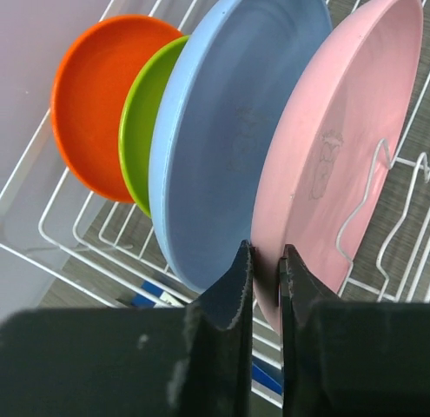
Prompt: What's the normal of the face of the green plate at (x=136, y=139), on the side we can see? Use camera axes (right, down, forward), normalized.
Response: [0.72, 0.21, -0.66]

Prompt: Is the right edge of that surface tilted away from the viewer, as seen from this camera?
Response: yes

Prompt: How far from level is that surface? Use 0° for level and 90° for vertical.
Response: 74 degrees

